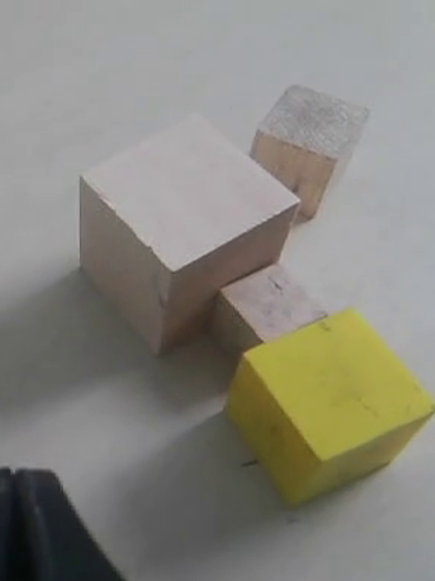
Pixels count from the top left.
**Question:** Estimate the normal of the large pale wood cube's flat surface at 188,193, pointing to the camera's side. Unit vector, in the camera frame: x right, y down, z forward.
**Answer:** (0.14, -0.59, -0.79)

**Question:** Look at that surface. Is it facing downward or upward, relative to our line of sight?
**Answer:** Upward.

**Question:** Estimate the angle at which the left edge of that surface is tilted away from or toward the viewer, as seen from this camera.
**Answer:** Toward the viewer by 8 deg.

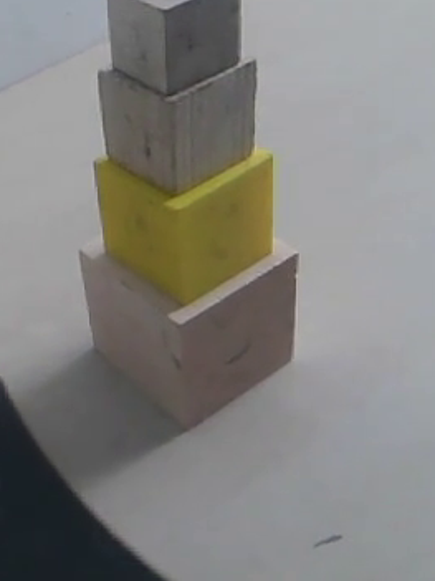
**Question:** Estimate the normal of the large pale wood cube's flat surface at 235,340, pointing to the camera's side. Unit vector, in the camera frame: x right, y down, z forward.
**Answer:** (0.70, 0.48, -0.53)

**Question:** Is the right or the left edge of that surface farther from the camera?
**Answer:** The right edge.

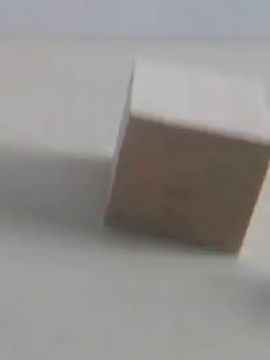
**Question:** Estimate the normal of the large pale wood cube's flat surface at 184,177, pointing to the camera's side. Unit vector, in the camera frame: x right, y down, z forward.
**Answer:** (-0.06, 0.54, -0.84)

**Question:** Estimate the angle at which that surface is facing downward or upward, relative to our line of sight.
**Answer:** Downward by 32 deg.

